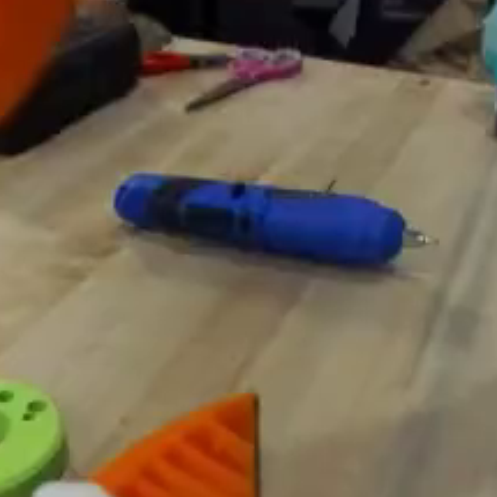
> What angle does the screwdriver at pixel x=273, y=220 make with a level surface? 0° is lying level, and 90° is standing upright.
1°
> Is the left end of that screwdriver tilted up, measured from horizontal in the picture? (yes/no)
Yes
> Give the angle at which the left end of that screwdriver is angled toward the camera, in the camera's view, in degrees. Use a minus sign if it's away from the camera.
-17
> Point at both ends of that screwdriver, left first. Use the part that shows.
x=114, y=195 and x=430, y=245
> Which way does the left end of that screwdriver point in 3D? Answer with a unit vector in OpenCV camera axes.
(-0.94, -0.16, 0.30)
